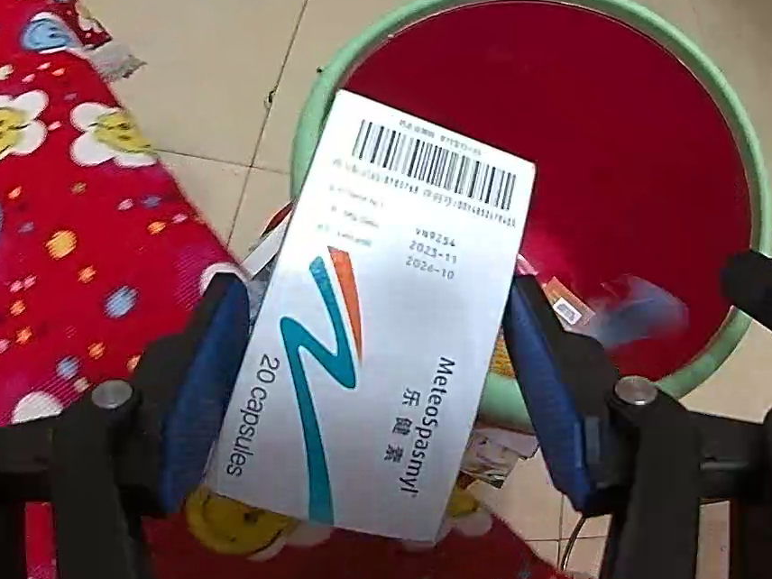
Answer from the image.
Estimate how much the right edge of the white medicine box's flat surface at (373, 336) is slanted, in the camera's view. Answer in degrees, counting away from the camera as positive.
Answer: 12
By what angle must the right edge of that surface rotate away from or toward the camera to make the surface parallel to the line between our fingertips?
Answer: Turn it toward the camera by 12°
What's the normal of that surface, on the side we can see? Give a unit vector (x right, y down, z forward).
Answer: x=0.22, y=-0.05, z=-0.97
